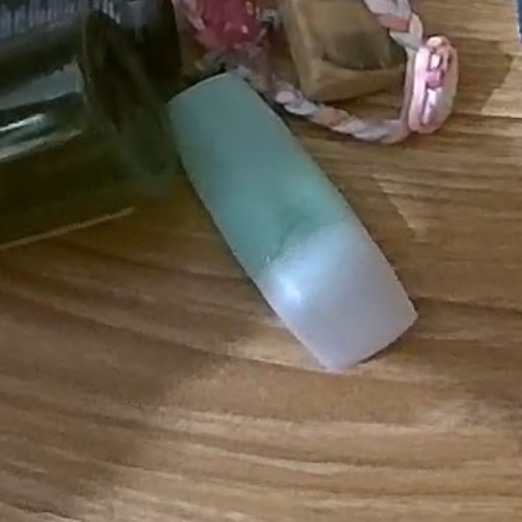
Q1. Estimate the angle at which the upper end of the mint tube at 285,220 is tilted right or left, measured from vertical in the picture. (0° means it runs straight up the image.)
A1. left by 33°

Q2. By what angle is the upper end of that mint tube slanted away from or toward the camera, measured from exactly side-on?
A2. away from the camera by 9°

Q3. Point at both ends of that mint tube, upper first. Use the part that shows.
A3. 197,81 and 375,355

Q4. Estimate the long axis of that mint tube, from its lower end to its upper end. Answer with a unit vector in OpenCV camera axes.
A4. (-0.51, -0.85, 0.13)

